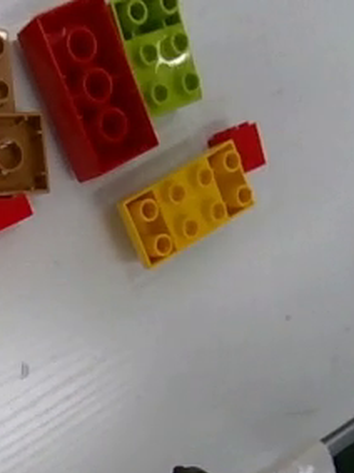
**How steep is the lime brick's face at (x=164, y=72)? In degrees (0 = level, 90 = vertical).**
1 degree

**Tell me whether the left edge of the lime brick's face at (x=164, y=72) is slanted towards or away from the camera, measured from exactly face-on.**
towards

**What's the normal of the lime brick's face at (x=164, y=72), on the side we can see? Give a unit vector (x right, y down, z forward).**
[0.58, -0.07, -0.82]

